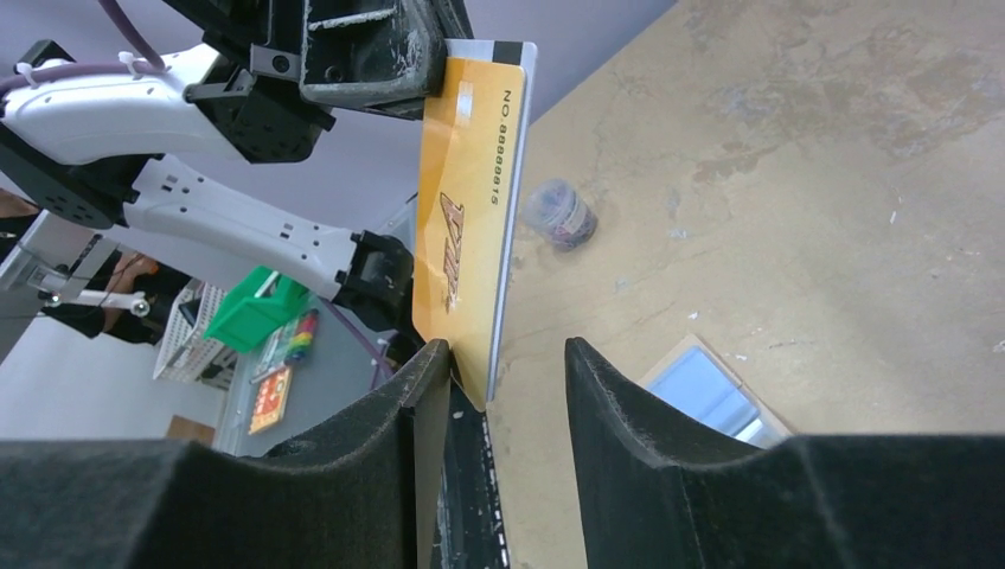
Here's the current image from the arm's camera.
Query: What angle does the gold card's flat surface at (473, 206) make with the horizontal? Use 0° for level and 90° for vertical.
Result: 32 degrees.
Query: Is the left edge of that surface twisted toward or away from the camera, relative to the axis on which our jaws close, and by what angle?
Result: Away from the camera by 54 degrees.
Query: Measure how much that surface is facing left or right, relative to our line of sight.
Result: Left by 58 degrees.
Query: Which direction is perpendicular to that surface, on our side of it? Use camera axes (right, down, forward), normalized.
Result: x=-0.82, y=0.06, z=-0.57
